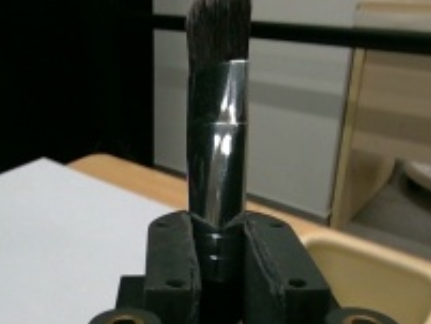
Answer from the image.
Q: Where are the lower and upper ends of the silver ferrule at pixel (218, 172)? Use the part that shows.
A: (216, 277) and (220, 61)
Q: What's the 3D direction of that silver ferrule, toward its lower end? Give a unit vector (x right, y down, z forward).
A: (-0.01, 1.00, -0.04)
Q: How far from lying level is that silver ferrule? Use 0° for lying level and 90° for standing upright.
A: 66°.
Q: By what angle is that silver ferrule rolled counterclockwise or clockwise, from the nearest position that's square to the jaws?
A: 0°.
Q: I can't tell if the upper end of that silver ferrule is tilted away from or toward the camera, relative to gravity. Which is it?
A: Away.
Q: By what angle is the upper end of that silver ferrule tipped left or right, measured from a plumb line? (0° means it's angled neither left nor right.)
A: Left by 2°.
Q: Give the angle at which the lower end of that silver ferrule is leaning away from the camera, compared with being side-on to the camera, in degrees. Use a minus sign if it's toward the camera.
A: -1
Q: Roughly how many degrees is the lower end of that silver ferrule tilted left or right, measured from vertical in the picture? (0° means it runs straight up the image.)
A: Left by 1°.
